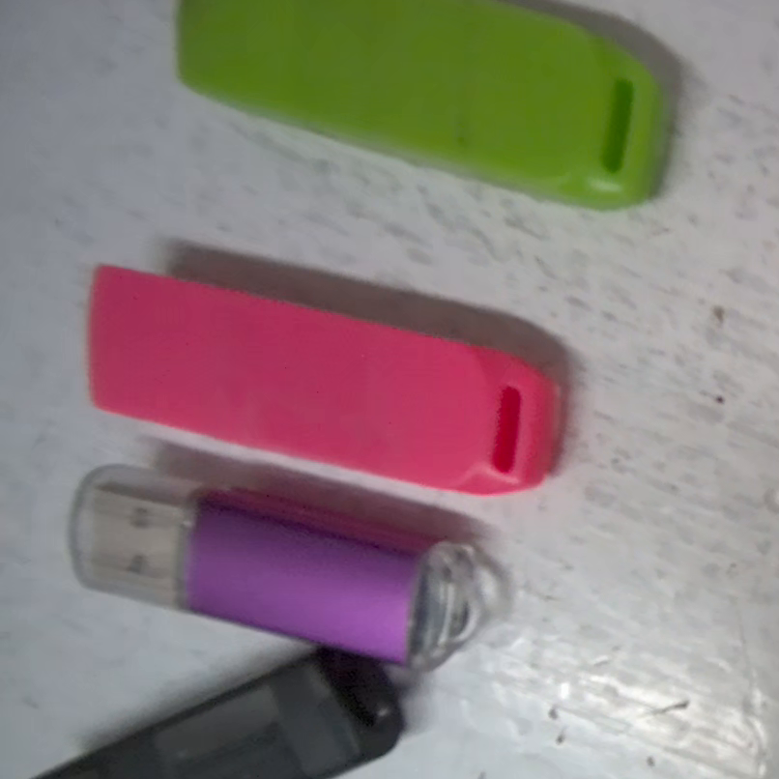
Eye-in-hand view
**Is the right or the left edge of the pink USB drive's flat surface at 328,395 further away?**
The left edge

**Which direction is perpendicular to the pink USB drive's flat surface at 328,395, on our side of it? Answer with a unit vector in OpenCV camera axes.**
[-0.64, -0.03, -0.77]

